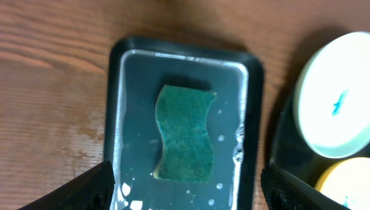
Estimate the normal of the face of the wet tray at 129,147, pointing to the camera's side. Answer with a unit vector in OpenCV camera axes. (0.18, 0.03, -0.98)
